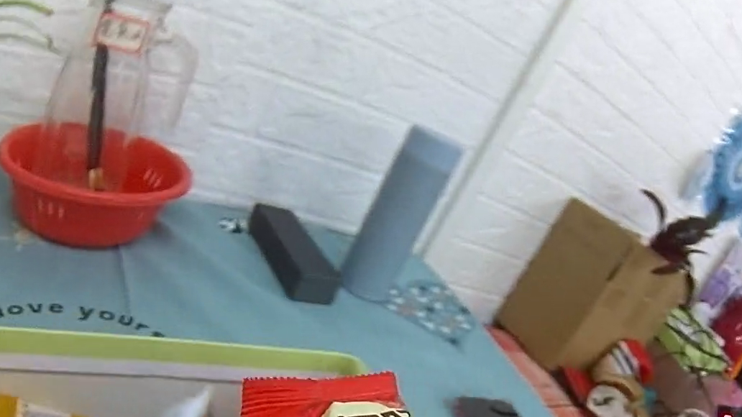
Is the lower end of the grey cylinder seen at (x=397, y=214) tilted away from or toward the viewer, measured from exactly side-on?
Away.
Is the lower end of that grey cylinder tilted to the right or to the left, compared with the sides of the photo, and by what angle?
Left by 25 degrees.
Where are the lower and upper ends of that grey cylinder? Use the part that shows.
(x=359, y=296) and (x=436, y=133)
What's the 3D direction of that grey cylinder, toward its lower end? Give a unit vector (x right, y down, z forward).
x=-0.39, y=0.89, z=0.24
